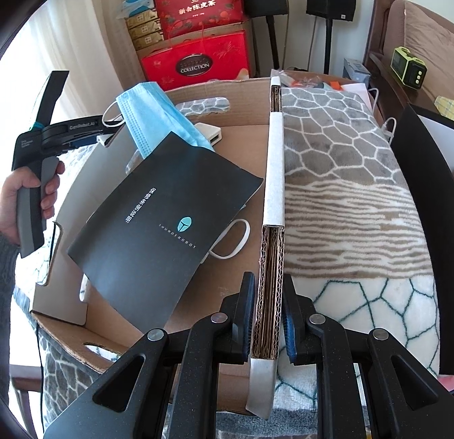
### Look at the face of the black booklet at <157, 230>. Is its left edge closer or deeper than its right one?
Deeper

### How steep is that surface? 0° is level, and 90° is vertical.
7°

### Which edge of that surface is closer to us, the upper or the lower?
Lower

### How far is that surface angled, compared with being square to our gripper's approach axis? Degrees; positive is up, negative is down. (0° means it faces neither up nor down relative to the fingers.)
44

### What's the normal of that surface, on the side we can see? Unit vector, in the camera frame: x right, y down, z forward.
x=-0.07, y=-0.50, z=-0.86

